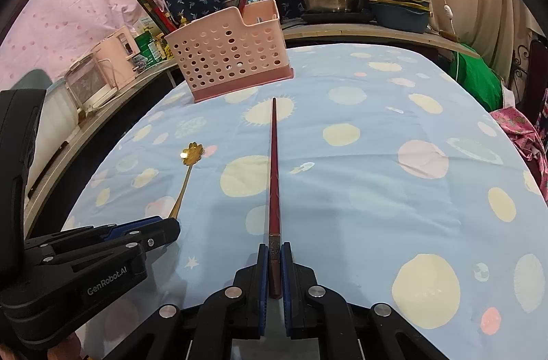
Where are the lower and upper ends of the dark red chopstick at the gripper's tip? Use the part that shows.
[274, 298] and [274, 97]
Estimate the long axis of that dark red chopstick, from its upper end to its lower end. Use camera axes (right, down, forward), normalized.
[0.00, 0.71, -0.71]
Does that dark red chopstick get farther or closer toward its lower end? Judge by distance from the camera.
Closer.
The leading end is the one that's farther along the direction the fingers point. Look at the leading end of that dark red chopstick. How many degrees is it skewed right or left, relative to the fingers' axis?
0°.
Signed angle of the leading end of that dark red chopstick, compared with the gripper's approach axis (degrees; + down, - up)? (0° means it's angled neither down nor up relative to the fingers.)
-35
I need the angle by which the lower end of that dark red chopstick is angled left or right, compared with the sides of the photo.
0°.
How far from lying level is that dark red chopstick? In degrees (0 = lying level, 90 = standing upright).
1°.
